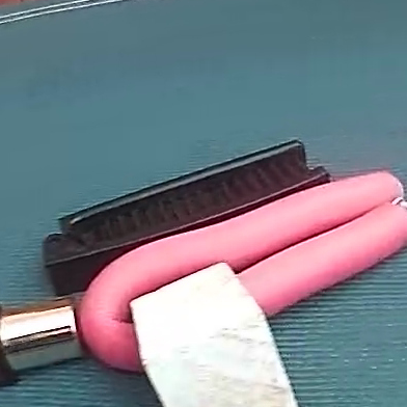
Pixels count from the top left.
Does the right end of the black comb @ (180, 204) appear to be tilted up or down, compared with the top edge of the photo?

Up.

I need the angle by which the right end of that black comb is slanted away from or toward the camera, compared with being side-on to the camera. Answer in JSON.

{"direction": "away", "degrees": 11}

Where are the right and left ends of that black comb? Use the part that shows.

(321, 154) and (39, 258)

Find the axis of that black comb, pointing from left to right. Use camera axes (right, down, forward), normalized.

x=0.91, y=-0.34, z=0.22

